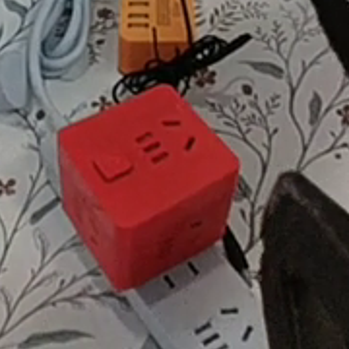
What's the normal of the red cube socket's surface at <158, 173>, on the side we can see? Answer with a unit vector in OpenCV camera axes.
[0.03, -0.58, -0.81]
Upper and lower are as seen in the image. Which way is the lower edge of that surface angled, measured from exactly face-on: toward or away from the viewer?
toward
